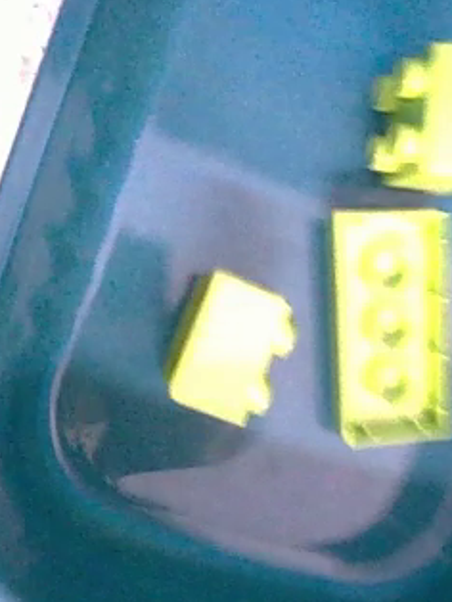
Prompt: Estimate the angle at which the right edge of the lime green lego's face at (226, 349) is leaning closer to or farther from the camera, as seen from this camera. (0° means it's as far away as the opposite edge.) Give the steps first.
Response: Normal (right, down, forward): (0.14, 0.01, -0.99)
Result: farther from the camera by 8 degrees

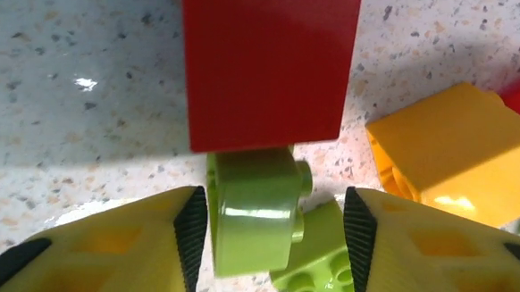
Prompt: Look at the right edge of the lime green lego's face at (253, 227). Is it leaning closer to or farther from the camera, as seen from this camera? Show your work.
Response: Normal (right, down, forward): (0.17, 0.59, -0.79)
Result: farther from the camera

